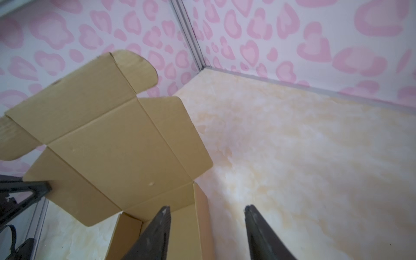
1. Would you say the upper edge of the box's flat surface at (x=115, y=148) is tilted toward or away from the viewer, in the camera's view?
Toward
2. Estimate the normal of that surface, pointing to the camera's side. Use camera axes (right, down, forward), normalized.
x=0.16, y=0.44, z=-0.88
